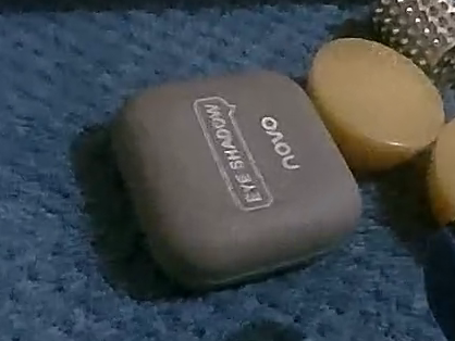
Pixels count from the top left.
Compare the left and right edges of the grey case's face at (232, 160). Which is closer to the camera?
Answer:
the left edge
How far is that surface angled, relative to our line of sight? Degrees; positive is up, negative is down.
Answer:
36
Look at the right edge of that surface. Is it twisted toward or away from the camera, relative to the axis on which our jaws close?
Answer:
away from the camera
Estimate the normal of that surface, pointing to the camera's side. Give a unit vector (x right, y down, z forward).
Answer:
(0.22, -0.56, -0.80)
